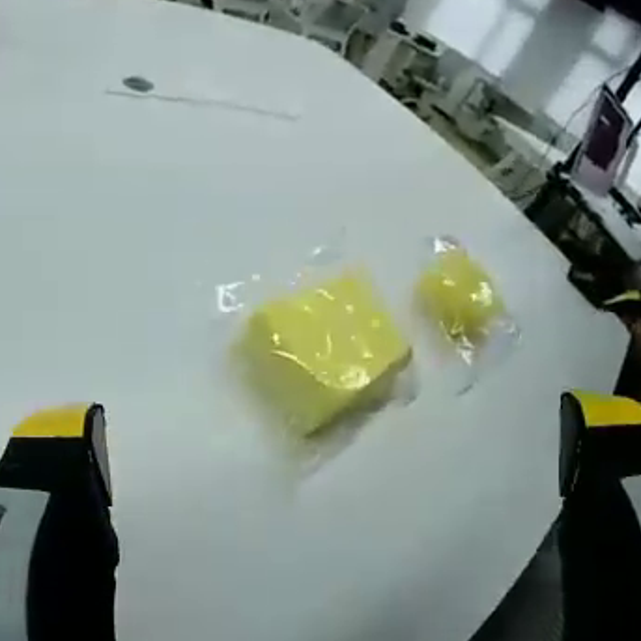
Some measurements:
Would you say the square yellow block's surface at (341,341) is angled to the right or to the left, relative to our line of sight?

To the right.

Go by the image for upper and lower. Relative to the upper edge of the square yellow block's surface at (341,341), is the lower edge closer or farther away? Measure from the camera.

Closer.

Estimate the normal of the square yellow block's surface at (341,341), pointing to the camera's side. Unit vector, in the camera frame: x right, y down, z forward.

x=0.41, y=-0.59, z=-0.70

